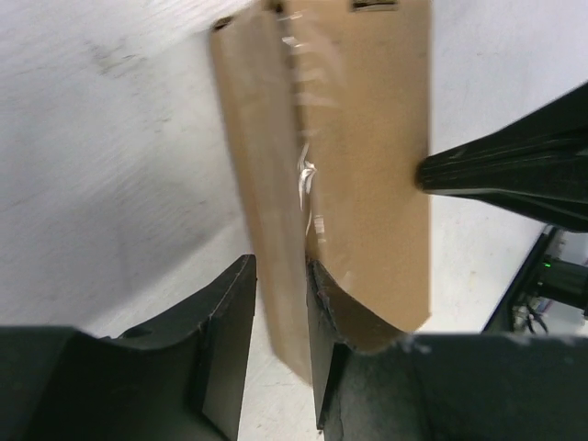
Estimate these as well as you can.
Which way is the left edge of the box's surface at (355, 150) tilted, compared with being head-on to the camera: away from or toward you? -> Toward.
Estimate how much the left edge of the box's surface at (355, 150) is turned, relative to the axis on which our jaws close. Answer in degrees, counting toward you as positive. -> 40
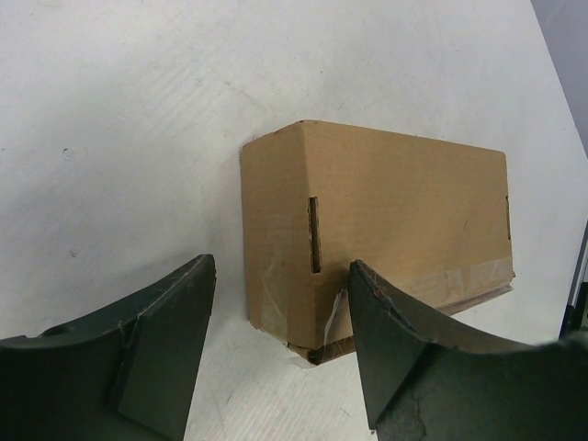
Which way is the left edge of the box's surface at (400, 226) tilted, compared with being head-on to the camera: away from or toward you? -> Toward.
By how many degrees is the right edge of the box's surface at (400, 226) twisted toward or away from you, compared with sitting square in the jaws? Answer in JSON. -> {"direction": "away", "degrees": 37}
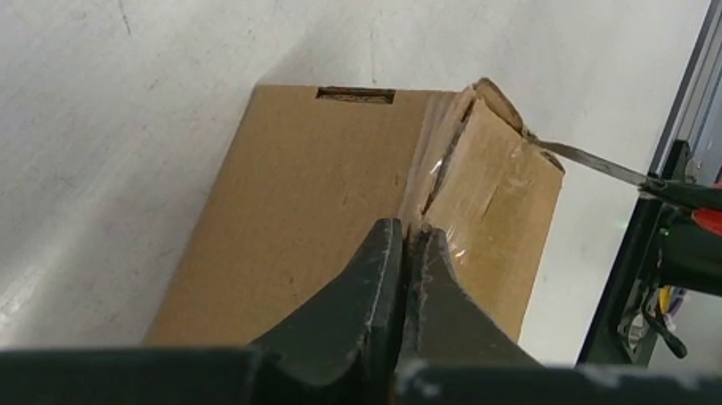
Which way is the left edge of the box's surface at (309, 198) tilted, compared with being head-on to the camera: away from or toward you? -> Away.
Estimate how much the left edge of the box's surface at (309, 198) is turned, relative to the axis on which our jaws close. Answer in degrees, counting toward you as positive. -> -31
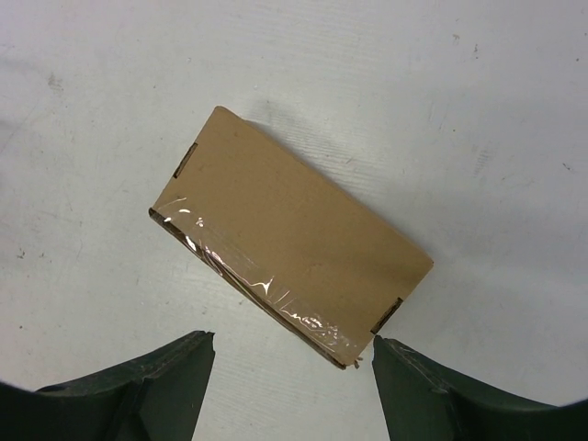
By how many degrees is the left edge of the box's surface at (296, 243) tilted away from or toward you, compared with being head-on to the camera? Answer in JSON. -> {"direction": "away", "degrees": 10}
